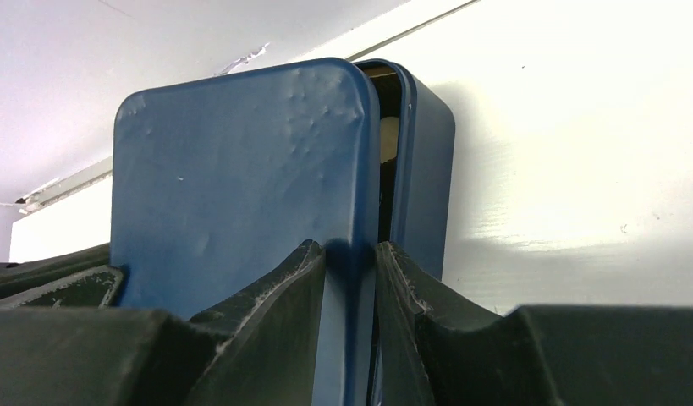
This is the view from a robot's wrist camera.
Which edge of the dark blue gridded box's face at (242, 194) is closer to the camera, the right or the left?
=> Right
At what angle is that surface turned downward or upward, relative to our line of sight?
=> Up by 6 deg
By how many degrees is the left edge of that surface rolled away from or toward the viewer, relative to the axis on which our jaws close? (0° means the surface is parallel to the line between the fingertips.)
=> Away by 31 deg
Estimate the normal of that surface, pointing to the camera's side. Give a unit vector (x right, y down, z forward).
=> [-0.53, -0.05, -0.85]
